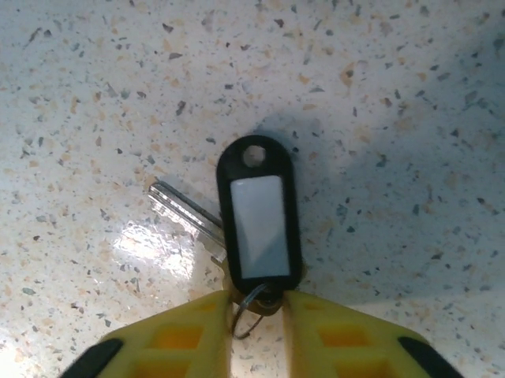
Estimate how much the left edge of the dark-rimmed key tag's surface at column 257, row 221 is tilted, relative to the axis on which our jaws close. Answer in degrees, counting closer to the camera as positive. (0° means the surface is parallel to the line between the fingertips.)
-3

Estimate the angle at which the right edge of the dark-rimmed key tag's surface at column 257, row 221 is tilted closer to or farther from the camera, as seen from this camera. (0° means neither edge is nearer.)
Closer by 3 deg.

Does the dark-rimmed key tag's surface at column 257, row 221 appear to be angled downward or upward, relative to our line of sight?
Down.

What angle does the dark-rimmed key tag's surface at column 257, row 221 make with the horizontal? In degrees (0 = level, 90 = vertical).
3 deg.

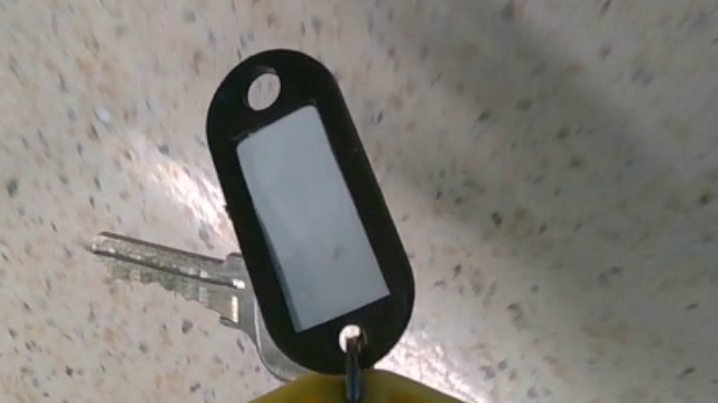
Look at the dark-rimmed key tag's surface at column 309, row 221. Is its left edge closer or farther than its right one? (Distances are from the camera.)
Farther.

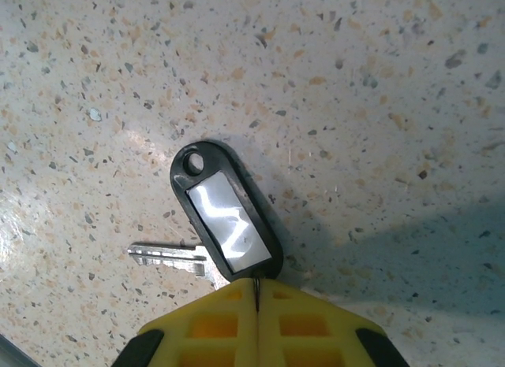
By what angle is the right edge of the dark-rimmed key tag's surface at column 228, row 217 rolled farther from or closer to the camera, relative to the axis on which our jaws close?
Closer by 14 deg.

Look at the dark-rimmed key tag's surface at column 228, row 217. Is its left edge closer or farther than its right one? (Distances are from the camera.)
Farther.

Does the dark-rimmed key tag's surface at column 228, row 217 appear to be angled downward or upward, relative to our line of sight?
Down.

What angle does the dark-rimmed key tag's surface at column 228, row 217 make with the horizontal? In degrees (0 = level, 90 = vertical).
3 deg.

